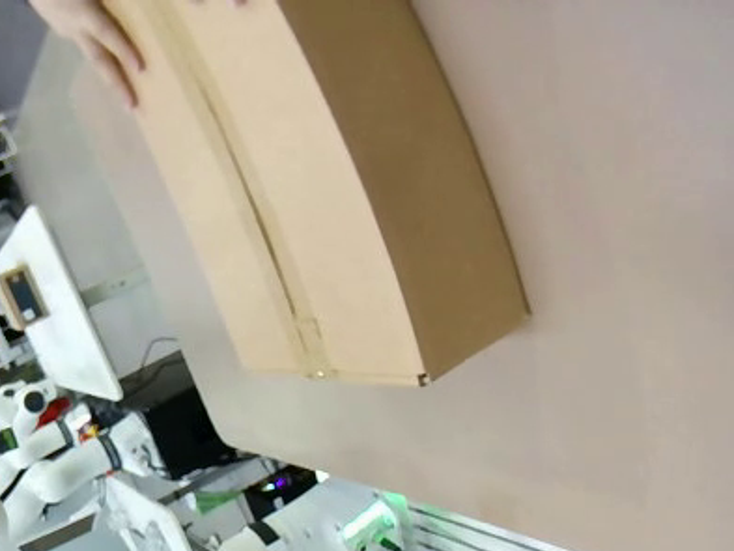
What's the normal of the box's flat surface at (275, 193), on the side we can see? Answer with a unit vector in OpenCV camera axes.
[-0.75, 0.33, -0.58]

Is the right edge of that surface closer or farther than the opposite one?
closer

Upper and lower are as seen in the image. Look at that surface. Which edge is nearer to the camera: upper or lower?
upper

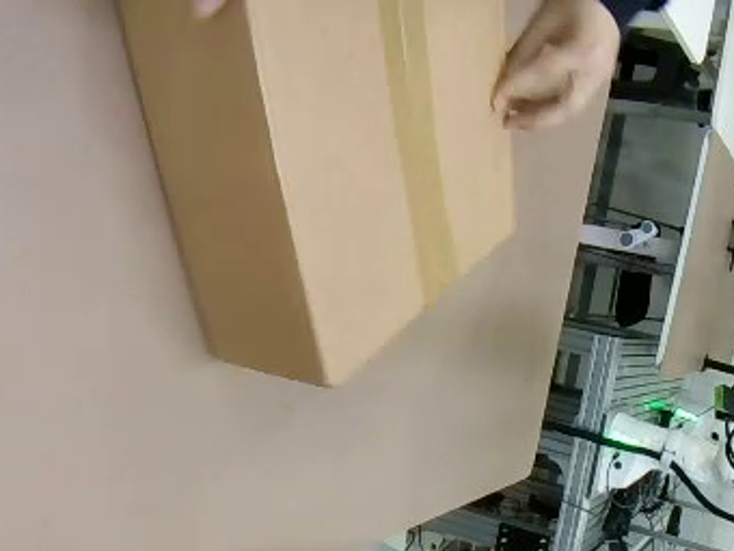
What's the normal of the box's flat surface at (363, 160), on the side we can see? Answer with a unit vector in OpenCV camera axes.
[0.81, 0.14, -0.57]

